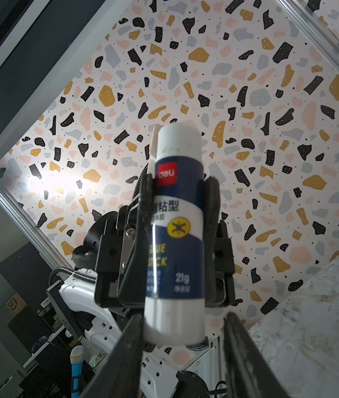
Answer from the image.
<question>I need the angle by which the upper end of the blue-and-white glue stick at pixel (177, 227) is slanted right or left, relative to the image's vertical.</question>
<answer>Right by 1°.</answer>
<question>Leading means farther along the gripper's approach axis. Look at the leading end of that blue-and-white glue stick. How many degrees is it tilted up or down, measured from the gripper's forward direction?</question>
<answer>Up by 48°.</answer>
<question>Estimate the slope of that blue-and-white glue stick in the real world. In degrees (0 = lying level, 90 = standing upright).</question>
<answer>45°.</answer>
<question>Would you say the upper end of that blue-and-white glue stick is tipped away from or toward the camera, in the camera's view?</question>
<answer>Away from the camera.</answer>
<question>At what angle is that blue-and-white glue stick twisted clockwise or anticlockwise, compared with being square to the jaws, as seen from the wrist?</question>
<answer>Clockwise by 1°.</answer>
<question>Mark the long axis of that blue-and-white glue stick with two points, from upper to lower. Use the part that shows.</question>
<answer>(179, 123) and (175, 345)</answer>
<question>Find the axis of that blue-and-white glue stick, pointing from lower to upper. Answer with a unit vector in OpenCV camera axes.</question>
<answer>[0.03, -0.97, 0.26]</answer>
